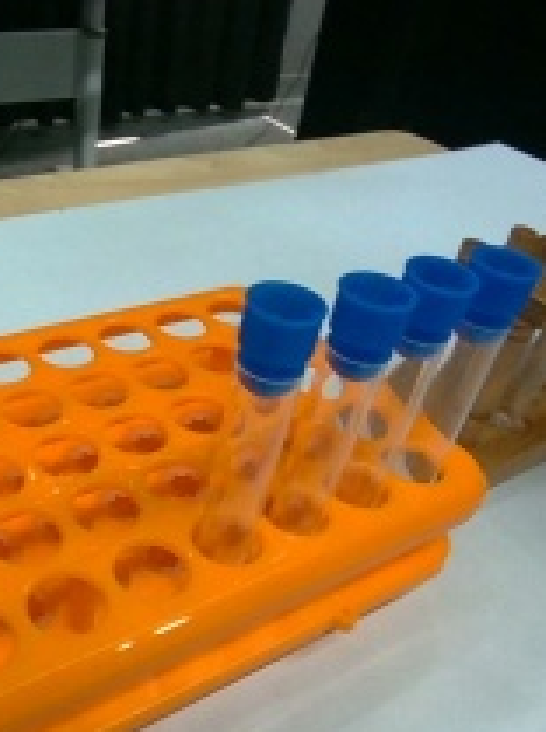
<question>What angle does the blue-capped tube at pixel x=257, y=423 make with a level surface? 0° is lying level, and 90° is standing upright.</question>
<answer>86°.</answer>
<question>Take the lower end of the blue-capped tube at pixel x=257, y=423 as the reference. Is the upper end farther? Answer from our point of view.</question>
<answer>No.</answer>
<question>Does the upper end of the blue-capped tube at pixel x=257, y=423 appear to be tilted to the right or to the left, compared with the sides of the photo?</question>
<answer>Right.</answer>
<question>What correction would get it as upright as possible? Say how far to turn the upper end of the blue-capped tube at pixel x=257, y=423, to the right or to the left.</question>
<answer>0°.</answer>
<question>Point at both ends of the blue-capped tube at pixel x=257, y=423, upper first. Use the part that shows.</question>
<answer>x=294, y=284 and x=220, y=560</answer>
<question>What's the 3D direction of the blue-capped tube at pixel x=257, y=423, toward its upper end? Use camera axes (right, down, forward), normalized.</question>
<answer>(0.20, -0.77, -0.61)</answer>
